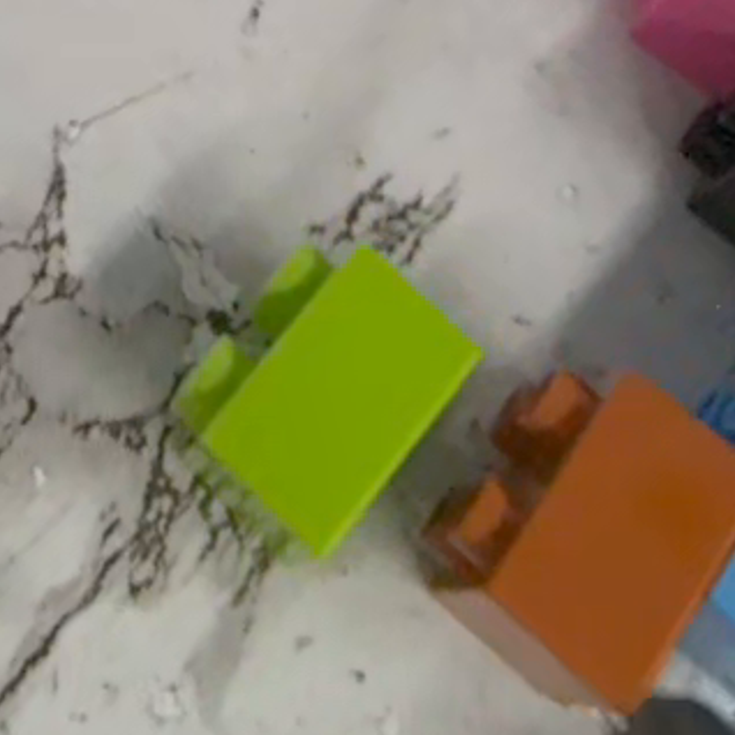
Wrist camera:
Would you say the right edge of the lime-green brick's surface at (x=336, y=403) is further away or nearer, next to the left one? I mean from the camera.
further away
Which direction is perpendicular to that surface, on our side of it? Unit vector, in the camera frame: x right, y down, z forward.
x=0.21, y=-0.10, z=-0.97
